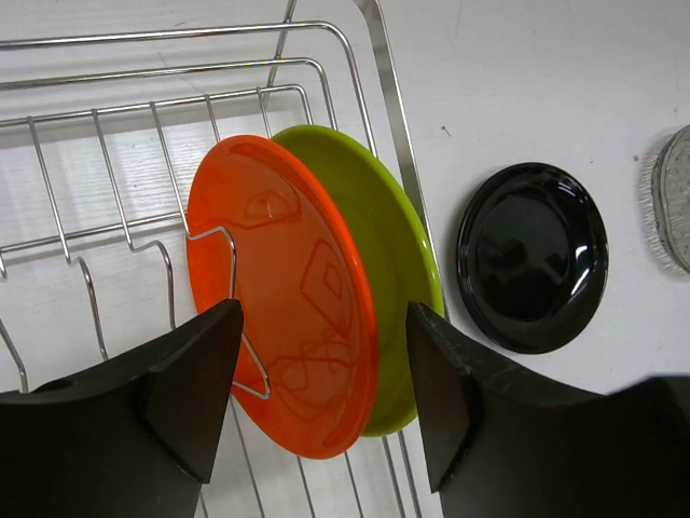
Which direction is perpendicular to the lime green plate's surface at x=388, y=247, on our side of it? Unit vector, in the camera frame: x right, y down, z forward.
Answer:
(-0.72, 0.19, -0.67)
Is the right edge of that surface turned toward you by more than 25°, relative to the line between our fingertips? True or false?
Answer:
true
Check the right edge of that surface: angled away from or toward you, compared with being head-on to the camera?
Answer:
toward
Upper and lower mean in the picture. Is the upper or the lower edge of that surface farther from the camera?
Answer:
lower
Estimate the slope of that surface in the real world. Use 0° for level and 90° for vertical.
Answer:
68°
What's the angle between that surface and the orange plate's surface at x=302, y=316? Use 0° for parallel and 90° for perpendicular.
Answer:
1°
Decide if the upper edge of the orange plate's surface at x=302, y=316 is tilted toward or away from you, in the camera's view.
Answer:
toward
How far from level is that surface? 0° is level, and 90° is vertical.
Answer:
68°
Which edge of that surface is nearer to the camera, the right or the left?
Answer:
right
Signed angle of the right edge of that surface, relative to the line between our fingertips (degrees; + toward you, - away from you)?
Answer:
47
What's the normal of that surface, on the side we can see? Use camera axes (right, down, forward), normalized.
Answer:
(-0.72, 0.18, -0.67)
